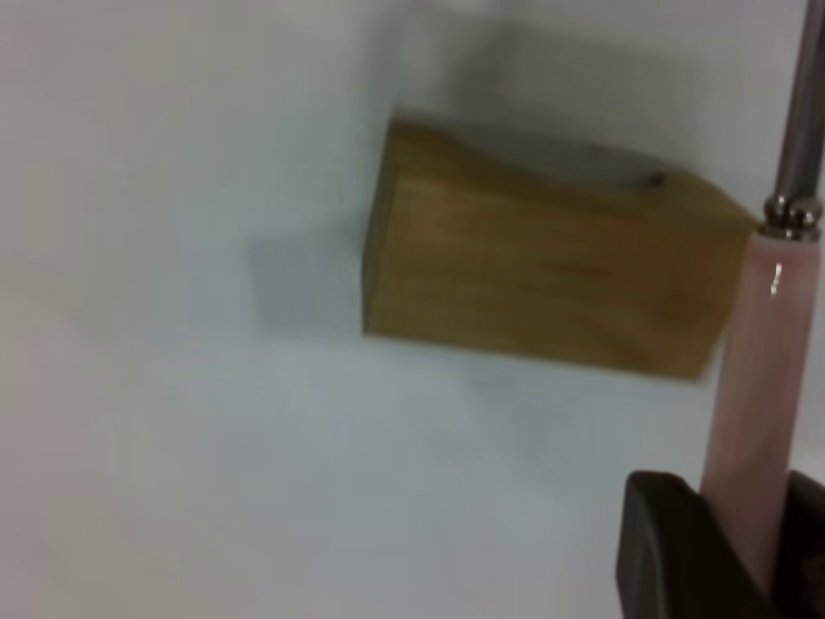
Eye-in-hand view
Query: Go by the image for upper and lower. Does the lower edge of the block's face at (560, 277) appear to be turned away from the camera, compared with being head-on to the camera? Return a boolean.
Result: true
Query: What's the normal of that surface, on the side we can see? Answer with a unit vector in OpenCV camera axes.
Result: x=0.03, y=0.47, z=-0.88
